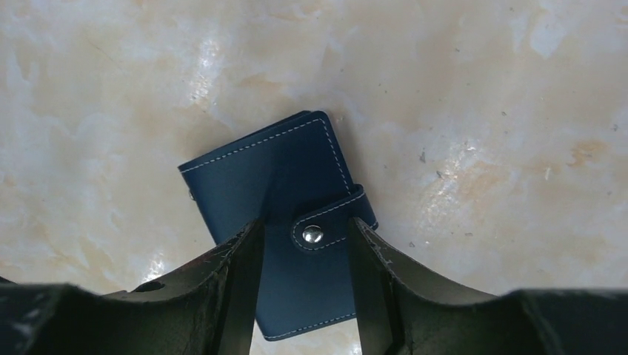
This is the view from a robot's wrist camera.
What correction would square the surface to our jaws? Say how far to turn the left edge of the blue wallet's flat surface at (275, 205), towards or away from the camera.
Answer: Turn it 6 deg towards the camera
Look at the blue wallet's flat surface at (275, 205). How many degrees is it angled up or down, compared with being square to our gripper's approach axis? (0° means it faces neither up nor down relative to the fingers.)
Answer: 35 deg up
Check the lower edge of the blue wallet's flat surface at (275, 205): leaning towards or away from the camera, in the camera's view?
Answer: Away
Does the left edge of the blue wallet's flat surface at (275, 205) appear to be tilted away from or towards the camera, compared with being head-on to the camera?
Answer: Away
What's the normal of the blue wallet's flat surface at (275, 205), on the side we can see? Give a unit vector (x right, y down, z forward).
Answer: x=-0.10, y=0.24, z=-0.97
